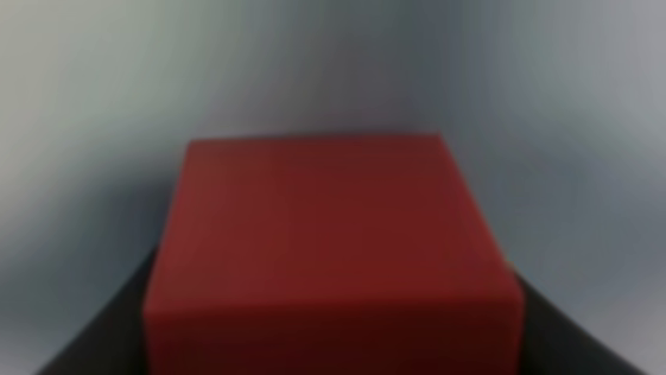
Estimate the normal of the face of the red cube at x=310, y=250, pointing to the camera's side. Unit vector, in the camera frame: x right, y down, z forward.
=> x=0.04, y=-0.79, z=-0.61
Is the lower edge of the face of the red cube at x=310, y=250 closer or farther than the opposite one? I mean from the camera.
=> Closer.
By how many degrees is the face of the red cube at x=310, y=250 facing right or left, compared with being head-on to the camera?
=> 2° right.
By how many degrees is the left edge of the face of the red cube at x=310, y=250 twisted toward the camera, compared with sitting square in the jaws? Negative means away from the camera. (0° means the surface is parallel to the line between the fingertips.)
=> 0
